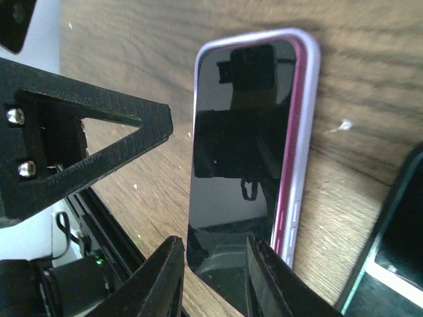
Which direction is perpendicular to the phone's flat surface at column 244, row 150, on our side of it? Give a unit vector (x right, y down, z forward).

x=-0.71, y=0.10, z=-0.69

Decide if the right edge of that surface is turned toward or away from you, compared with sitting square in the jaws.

toward

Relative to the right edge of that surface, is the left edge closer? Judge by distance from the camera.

no

